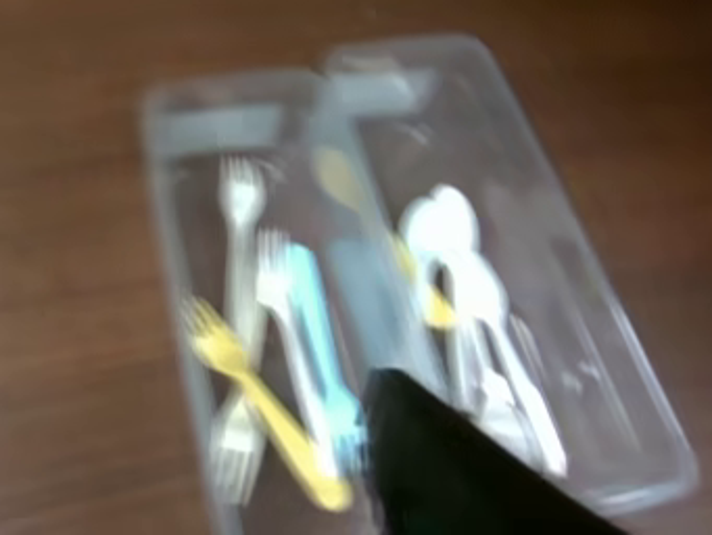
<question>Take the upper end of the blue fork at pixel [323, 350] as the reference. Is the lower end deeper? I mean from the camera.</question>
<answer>No.</answer>
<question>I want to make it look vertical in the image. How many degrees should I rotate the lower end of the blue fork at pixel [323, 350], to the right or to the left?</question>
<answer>Turn it 15° left.</answer>
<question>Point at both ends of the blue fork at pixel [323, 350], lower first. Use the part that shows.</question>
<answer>[355, 468] and [294, 243]</answer>
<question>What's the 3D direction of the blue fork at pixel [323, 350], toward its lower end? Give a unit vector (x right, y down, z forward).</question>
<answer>x=0.27, y=0.92, z=-0.27</answer>
